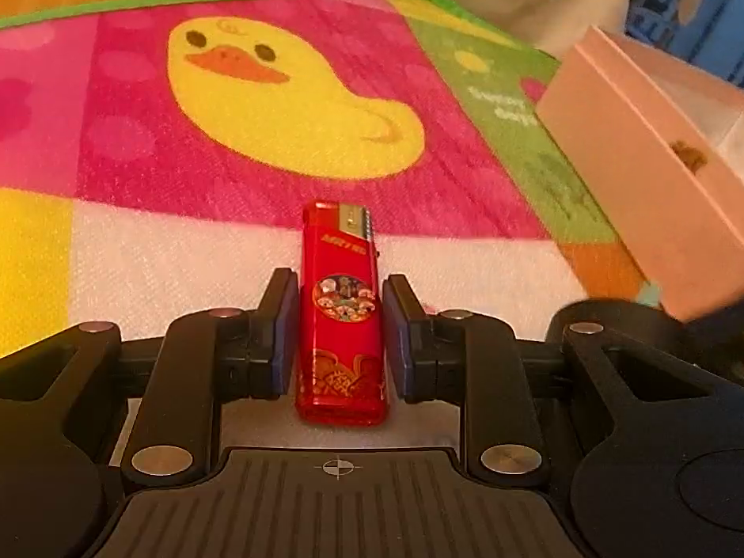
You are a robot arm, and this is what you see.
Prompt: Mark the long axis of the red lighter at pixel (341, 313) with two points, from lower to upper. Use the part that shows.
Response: (345, 426) and (337, 200)

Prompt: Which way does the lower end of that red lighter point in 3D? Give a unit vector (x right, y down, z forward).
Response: [0.07, 0.78, -0.62]

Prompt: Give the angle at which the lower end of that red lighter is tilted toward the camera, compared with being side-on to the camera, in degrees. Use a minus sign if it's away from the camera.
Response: 37

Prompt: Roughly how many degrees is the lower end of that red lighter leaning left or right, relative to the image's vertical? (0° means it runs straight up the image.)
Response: Right by 2 deg

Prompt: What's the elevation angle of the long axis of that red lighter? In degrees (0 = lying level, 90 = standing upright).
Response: 3 deg

